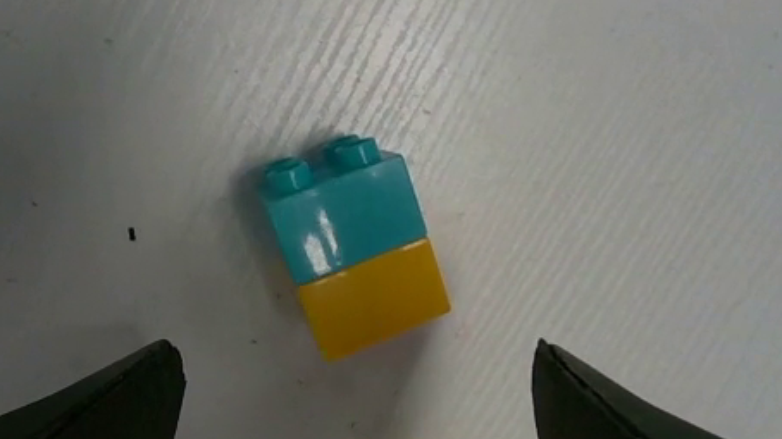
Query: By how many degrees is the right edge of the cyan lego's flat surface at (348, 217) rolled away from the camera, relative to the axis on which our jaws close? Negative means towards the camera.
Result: 14
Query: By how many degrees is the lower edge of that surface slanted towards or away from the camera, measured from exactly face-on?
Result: Away by 7°.
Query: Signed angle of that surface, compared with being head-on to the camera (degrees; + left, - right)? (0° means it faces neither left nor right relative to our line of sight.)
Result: -12
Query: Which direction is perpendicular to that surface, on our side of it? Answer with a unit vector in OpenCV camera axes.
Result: (0.26, 0.12, -0.96)
